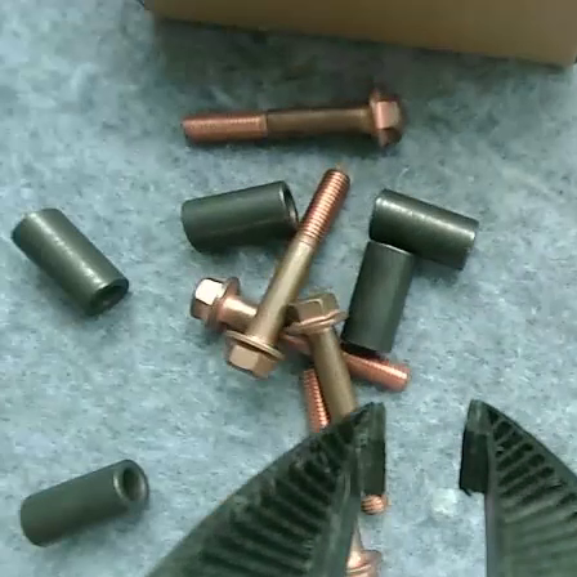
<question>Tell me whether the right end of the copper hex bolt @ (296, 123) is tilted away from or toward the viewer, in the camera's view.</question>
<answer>toward</answer>
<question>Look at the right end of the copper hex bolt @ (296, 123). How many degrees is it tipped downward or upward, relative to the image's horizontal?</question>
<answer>up by 4°</answer>
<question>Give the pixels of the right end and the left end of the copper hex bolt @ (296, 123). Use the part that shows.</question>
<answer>(402, 116) and (182, 130)</answer>
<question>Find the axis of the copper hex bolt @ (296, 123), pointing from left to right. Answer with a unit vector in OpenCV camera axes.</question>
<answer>(0.95, -0.04, -0.32)</answer>
